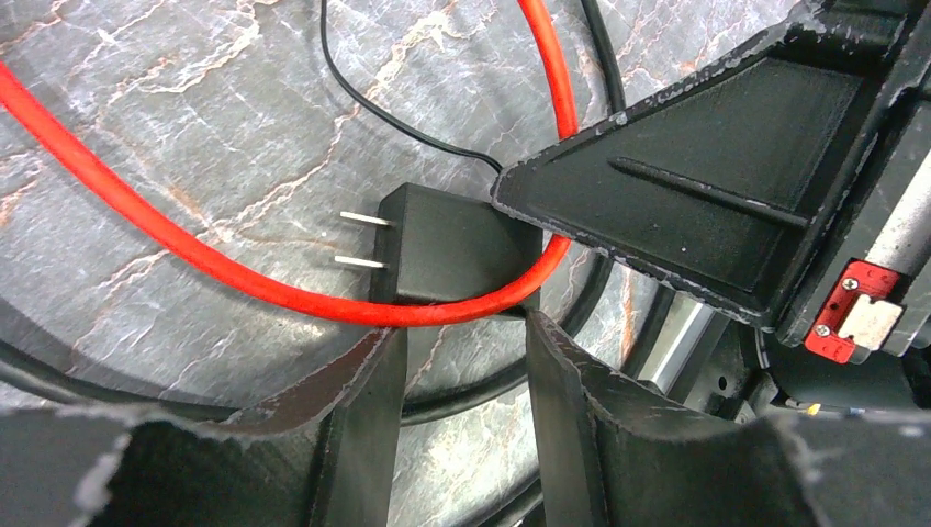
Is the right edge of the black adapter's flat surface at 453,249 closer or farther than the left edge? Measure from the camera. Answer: Farther.
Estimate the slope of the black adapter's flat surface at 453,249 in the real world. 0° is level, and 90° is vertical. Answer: 5°.
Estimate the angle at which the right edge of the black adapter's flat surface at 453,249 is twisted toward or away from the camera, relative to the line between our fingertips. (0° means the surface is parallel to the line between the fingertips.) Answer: 24° away.
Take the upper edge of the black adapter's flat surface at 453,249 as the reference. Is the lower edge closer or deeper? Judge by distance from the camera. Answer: Closer.
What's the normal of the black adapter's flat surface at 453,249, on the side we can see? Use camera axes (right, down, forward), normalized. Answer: x=0.40, y=-0.15, z=-0.90
